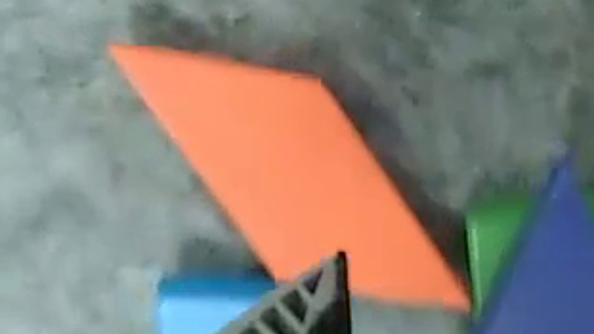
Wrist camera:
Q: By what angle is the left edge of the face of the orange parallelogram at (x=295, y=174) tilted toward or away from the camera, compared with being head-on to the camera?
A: 4 deg away from the camera.
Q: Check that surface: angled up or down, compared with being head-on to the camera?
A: Down.
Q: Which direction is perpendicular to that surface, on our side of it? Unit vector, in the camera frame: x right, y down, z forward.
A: (-0.06, 0.27, -0.96)
